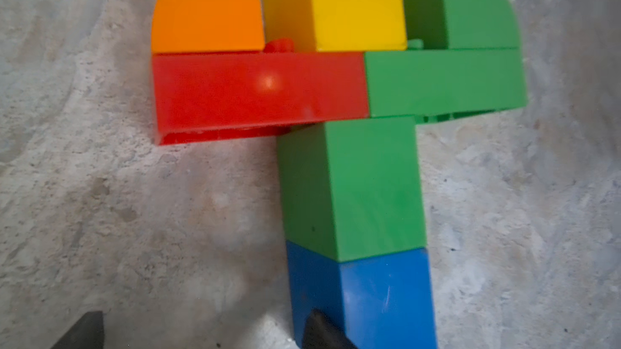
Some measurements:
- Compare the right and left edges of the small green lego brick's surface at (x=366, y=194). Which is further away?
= right
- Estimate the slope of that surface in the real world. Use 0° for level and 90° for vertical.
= 5 degrees
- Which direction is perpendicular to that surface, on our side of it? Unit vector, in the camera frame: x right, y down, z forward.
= (0.52, -0.08, -0.85)
